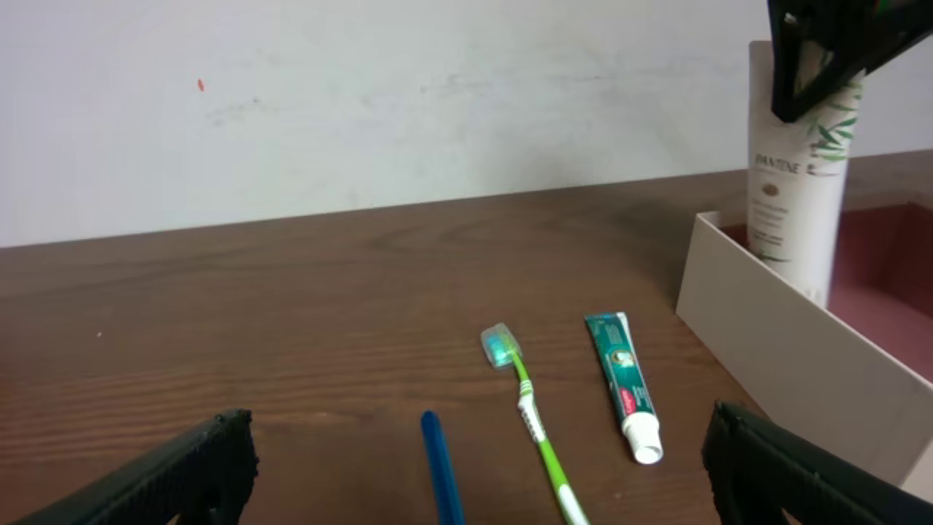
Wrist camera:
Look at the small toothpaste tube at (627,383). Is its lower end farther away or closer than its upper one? Closer
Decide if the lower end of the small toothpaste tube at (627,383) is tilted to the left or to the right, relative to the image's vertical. Right
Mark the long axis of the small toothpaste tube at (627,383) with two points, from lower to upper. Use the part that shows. (652,463) and (604,311)
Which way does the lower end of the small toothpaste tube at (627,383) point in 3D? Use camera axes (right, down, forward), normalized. x=-0.05, y=0.52, z=-0.85
